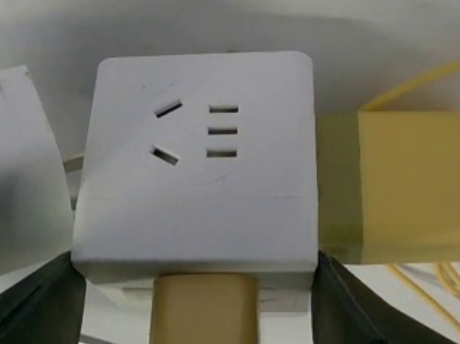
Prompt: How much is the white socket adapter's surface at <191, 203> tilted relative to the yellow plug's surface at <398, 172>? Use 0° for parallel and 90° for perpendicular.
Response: 4 deg.

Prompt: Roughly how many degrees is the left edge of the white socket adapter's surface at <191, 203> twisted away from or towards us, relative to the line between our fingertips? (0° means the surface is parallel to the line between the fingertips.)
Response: Away from us by 3 deg.

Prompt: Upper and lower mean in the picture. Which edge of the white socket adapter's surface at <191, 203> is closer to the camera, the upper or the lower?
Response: The lower edge.

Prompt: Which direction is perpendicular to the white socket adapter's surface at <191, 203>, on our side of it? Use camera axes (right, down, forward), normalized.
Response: x=-0.05, y=-0.49, z=-0.87

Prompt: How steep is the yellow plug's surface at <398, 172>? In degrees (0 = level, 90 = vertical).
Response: 69 deg.

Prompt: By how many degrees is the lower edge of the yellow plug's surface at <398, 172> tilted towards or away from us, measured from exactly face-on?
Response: Towards us by 25 deg.

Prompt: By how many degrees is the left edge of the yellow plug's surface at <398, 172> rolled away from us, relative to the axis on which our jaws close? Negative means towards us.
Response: 3

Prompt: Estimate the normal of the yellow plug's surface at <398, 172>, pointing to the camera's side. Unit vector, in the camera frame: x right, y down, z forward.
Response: x=-0.04, y=-0.42, z=-0.91

